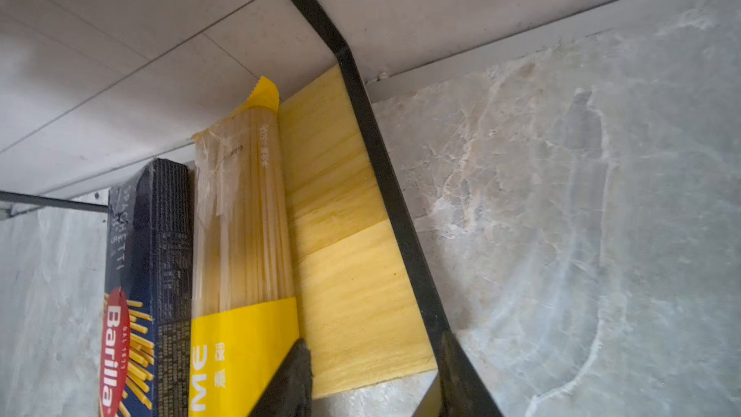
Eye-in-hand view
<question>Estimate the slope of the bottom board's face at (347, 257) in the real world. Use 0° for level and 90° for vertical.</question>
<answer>2°</answer>
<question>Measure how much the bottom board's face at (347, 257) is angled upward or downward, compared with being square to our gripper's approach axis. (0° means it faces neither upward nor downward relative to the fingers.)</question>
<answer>Upward by 40°</answer>
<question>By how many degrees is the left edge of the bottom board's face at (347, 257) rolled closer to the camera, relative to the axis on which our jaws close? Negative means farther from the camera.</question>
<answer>-23</answer>
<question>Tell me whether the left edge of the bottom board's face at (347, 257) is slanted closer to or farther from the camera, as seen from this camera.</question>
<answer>Farther from the camera</answer>
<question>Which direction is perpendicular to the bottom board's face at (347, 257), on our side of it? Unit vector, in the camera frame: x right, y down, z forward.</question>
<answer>[-0.42, -0.15, -0.89]</answer>
